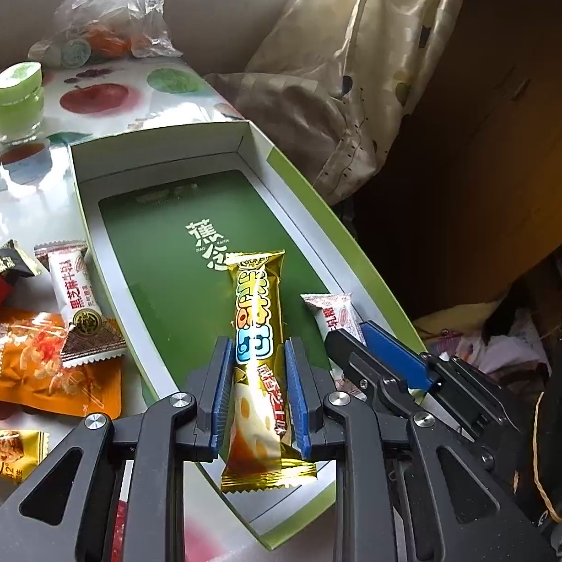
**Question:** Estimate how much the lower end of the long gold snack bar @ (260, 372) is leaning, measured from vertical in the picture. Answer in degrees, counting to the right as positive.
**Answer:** 1

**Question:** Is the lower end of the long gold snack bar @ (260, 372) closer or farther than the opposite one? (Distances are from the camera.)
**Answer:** Closer

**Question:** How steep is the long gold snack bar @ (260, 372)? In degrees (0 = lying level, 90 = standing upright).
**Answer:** 4°

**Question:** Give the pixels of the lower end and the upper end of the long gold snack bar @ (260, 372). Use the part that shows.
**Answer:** (262, 492) and (257, 251)

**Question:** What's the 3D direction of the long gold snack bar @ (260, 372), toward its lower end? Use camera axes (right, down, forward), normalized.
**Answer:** [0.06, 0.83, -0.55]

